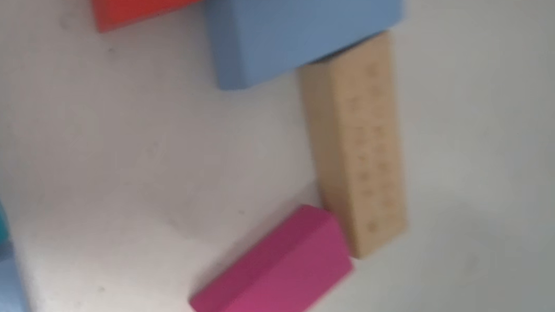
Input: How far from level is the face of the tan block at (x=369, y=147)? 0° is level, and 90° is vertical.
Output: 1°.
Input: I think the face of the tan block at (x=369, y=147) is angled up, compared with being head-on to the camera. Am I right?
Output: No.
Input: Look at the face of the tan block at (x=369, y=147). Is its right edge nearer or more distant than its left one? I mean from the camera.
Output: More distant.
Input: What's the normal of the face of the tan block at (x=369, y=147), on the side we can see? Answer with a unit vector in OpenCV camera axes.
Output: x=0.69, y=0.17, z=-0.70
